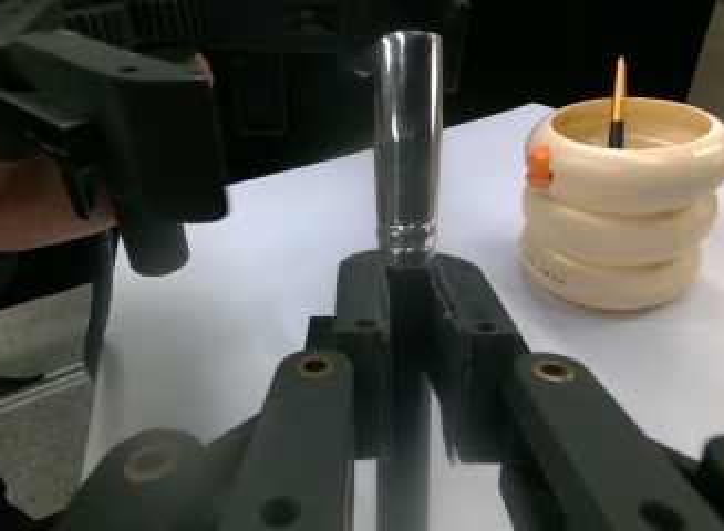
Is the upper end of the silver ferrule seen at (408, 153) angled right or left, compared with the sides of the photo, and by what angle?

right by 1°

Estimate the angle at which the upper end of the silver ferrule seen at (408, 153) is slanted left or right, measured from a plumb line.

right by 7°

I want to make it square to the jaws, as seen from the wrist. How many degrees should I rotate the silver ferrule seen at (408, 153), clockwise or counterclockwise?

0°

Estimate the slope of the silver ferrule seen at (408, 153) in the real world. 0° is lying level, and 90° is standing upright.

64°

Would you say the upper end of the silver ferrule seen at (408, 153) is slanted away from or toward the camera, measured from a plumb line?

away from the camera

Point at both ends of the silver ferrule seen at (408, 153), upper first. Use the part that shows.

(409, 31) and (406, 264)

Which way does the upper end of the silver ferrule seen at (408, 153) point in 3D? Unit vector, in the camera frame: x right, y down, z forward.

x=0.00, y=-0.99, z=-0.17

